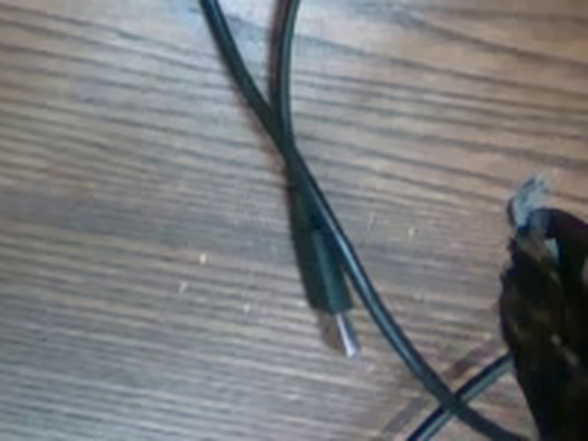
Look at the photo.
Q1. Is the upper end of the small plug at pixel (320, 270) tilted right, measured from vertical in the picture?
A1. No

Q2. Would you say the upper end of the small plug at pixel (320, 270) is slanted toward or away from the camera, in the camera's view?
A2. Toward

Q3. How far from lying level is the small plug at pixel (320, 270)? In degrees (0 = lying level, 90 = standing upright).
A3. 1 deg

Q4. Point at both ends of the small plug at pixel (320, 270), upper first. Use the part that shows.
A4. (293, 189) and (349, 357)

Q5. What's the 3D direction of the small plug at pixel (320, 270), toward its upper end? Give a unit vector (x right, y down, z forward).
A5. [-0.28, -0.93, -0.25]

